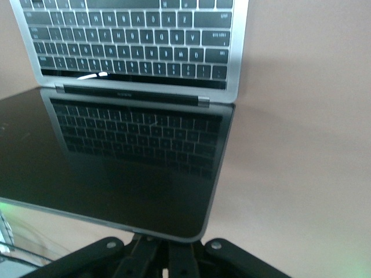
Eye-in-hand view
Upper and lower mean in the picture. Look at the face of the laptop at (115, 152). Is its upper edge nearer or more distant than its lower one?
More distant.
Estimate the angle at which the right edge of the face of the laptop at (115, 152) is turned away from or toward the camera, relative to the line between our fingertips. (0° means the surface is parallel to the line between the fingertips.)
Away by 2°.
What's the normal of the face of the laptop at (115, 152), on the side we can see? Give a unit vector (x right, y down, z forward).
[0.02, -0.87, -0.50]
